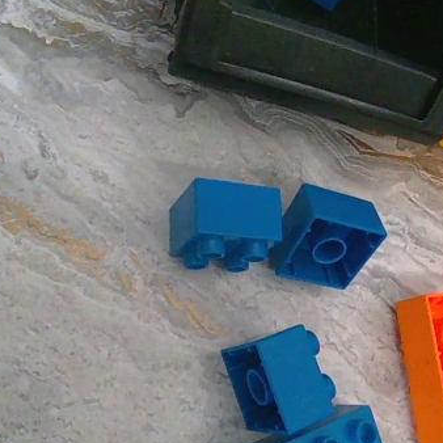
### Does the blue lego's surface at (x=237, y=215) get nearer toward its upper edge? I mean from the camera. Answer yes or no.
no

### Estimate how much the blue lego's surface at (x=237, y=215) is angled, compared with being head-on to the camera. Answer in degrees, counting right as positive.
23

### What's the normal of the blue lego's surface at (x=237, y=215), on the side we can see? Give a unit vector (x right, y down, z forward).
[0.34, -0.30, -0.89]

